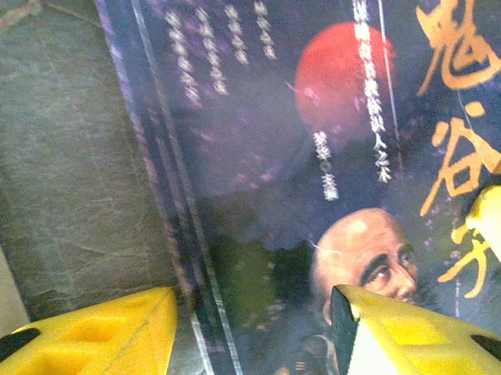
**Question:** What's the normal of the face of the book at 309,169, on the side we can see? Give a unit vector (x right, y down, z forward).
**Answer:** [0.27, 0.16, -0.95]

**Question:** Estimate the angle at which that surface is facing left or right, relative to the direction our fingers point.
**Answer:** right by 17°

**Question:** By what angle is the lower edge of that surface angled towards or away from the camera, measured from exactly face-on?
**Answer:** away by 7°

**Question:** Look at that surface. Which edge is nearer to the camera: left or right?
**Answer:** left

